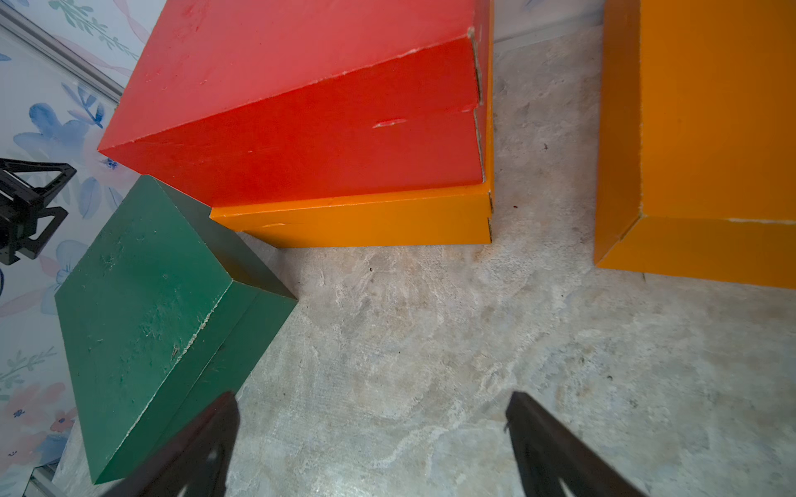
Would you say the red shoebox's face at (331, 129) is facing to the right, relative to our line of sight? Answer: nope
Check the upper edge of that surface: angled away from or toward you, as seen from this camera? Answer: toward
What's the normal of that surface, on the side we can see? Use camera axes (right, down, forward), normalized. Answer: x=-0.12, y=0.95, z=-0.29
